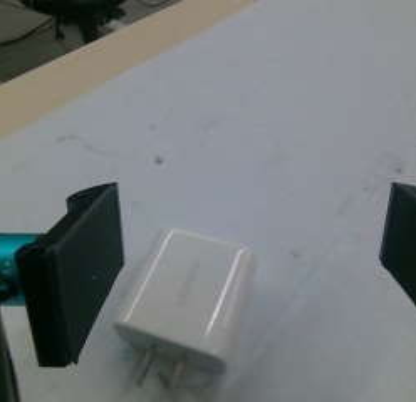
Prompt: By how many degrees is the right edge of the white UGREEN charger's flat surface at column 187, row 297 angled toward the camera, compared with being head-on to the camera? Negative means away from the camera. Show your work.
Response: Normal (right, down, forward): [-0.02, -0.58, -0.82]
Result: 4

